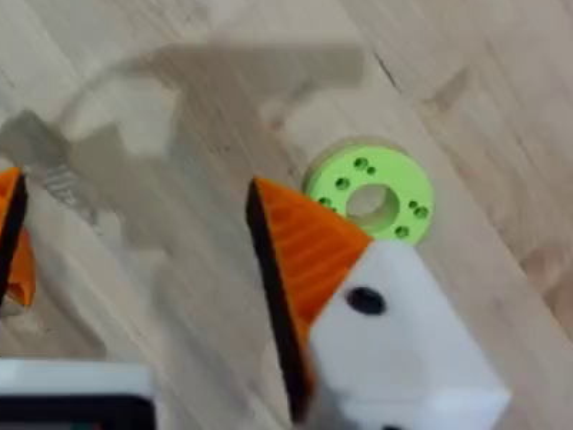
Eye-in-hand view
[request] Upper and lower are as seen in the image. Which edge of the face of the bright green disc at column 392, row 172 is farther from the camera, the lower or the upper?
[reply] the lower edge
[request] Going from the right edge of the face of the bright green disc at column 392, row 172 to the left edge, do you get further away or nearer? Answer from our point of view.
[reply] nearer
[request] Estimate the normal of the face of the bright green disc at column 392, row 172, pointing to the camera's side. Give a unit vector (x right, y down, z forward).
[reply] [0.21, 0.27, -0.94]
